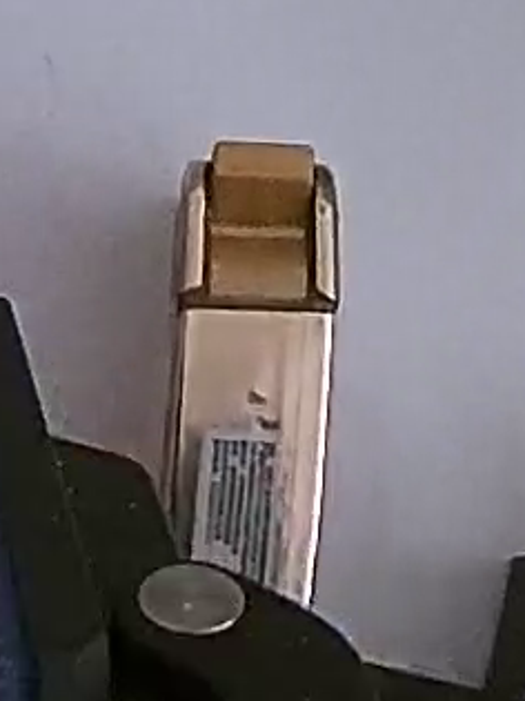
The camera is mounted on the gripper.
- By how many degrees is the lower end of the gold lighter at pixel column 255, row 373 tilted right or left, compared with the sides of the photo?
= Left by 1 deg
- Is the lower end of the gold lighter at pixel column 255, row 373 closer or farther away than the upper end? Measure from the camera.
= Closer
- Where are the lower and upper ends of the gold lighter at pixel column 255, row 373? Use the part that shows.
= column 244, row 605 and column 256, row 139
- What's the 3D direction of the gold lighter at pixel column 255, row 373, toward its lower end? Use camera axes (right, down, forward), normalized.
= x=0.00, y=0.98, z=-0.17
